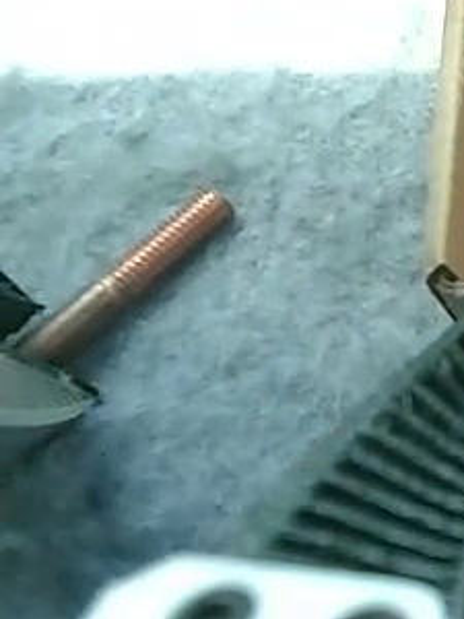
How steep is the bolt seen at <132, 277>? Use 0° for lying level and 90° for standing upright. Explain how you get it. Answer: Ends: left <33, 364>; right <223, 198>
Axis, right to left (right, down, forward): x=-0.70, y=0.71, z=-0.01
Up: x=-0.36, y=-0.33, z=-0.87
Result: 1°
